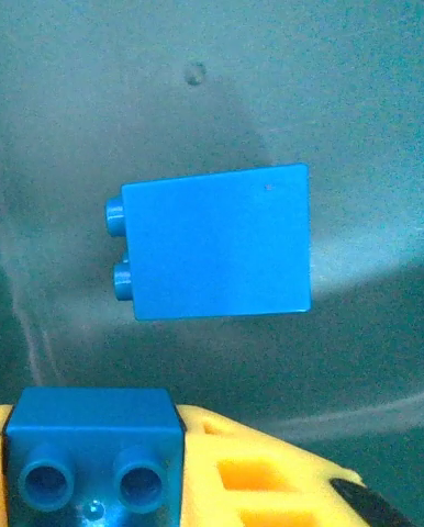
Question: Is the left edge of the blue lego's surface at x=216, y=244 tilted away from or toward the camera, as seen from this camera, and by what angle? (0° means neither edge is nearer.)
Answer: 6° toward the camera.

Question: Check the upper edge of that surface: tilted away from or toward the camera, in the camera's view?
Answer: Toward the camera.

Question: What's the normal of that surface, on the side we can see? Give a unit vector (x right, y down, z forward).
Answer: (0.08, 0.19, -0.98)

